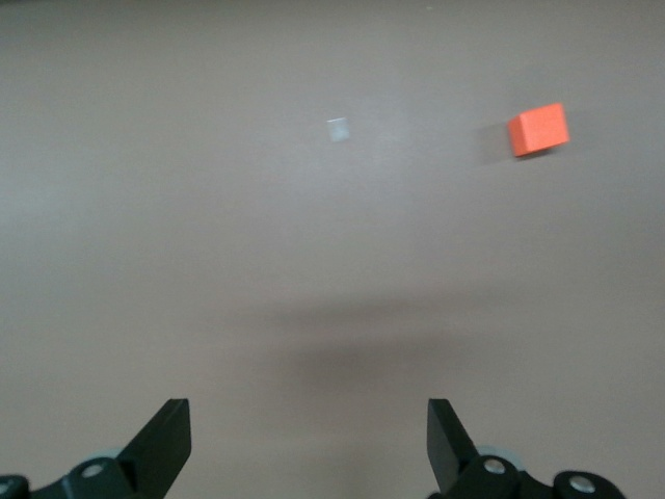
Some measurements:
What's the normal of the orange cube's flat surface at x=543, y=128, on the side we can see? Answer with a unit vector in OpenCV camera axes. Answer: [-0.12, 0.12, -0.99]
